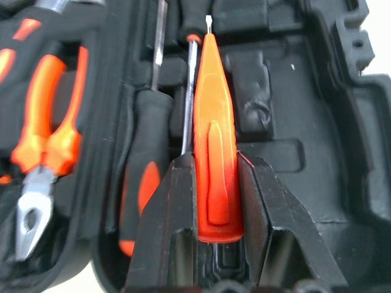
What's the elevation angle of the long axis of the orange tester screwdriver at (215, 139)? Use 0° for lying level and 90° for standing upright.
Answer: 7°
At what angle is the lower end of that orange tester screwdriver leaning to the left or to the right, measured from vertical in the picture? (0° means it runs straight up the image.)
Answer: 3° to the right
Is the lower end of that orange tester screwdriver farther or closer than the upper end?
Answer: closer
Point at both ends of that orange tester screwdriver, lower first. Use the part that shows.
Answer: (221, 243) and (208, 33)
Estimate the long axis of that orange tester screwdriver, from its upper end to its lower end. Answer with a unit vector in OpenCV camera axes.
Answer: [0.01, 0.87, -0.49]
